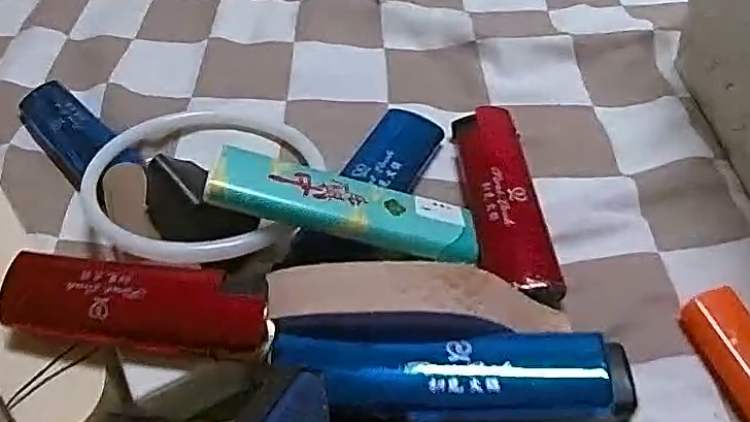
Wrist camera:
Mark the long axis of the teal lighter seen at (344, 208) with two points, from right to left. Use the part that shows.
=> (480, 243) and (210, 171)
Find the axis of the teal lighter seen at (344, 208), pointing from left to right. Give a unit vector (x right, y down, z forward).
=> (0.95, 0.25, 0.19)
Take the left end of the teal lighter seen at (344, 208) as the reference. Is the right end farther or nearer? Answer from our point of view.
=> farther
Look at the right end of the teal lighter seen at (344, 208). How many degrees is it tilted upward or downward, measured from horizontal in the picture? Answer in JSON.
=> {"direction": "down", "degrees": 15}
